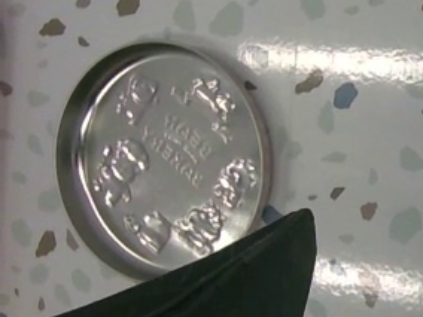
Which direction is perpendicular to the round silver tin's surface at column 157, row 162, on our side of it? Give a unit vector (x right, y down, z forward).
(-0.60, 0.06, -0.80)
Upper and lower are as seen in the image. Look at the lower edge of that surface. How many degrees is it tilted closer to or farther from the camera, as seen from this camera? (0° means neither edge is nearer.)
5 degrees farther
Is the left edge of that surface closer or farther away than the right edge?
Farther away
